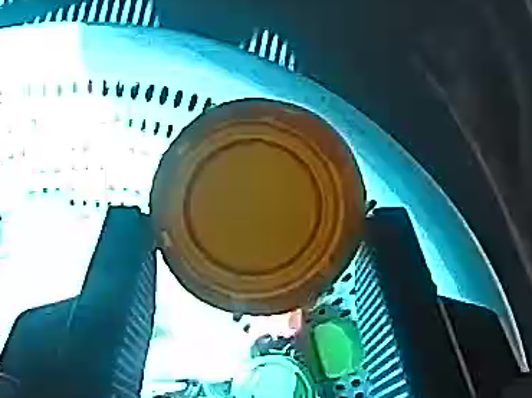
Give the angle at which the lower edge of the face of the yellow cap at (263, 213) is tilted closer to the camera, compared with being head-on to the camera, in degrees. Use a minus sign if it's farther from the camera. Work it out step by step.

Normal (right, down, forward): (0.08, -0.06, -1.00)
Result: 3

